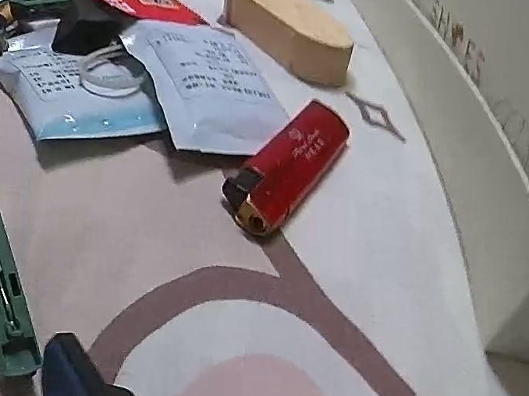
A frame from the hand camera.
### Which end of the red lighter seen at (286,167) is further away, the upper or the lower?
Upper

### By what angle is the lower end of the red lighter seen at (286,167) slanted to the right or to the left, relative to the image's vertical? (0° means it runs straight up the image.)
Left by 37 degrees

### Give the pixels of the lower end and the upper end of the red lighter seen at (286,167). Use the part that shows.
(240,225) and (329,106)

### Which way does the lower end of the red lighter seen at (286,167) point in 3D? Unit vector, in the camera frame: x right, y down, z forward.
x=-0.46, y=0.51, z=-0.73

